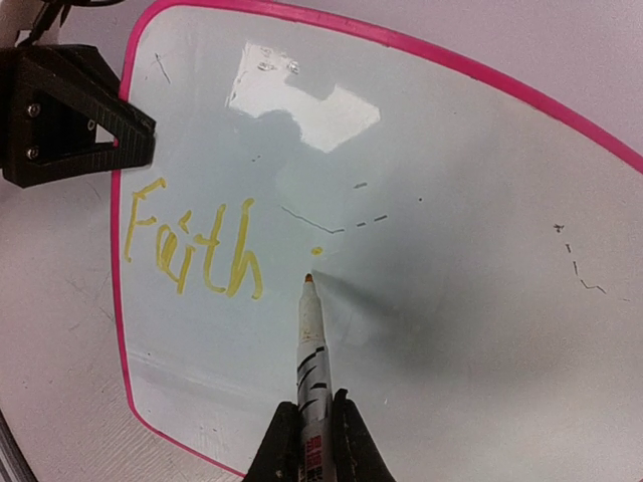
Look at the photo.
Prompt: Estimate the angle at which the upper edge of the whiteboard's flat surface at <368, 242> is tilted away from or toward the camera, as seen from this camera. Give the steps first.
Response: Normal (right, down, forward): (-0.23, 0.40, -0.89)
Result: 24 degrees toward the camera

